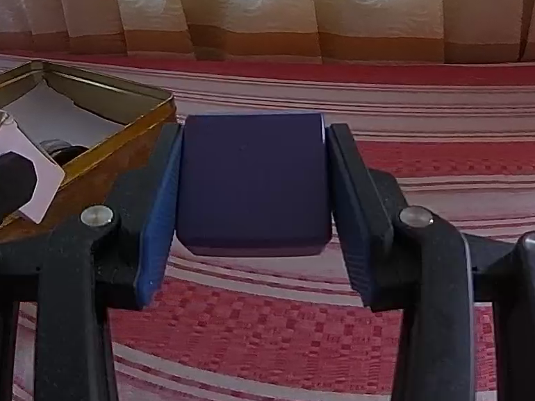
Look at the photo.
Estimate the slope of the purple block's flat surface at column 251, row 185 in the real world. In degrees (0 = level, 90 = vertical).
37 deg.
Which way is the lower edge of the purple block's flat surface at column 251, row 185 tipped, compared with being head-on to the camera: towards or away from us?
Towards us.
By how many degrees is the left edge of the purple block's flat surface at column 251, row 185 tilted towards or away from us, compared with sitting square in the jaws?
Away from us by 7 deg.
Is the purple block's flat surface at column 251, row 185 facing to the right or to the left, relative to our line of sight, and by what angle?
To the left by 7 deg.
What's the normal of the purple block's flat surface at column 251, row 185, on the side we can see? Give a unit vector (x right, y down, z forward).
[-0.08, -0.23, -0.97]
